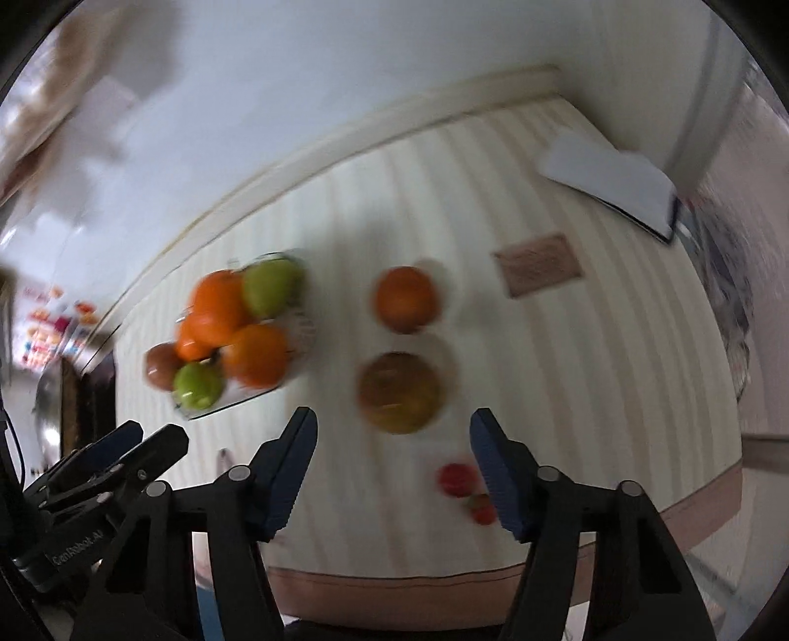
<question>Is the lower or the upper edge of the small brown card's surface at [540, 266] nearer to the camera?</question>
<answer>Lower.</answer>
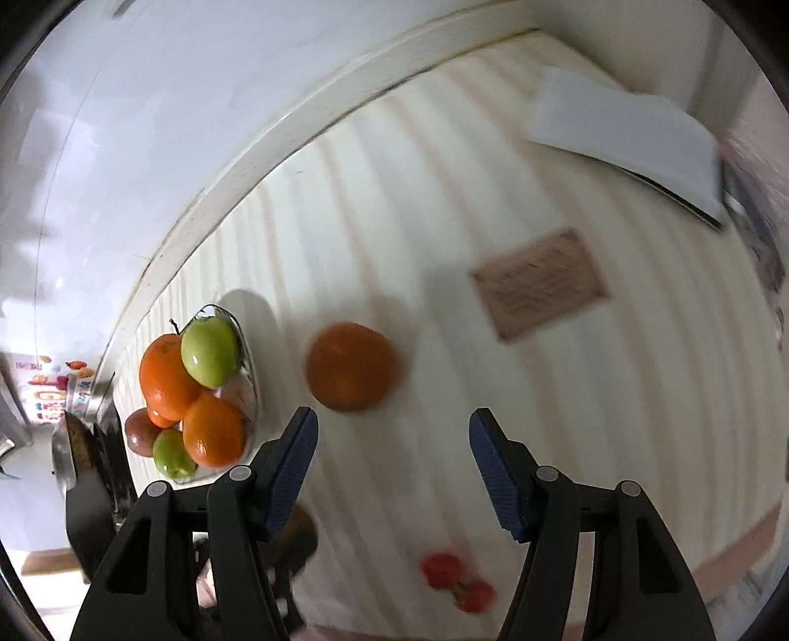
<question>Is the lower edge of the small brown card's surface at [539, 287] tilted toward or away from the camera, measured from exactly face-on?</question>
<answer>Toward.</answer>
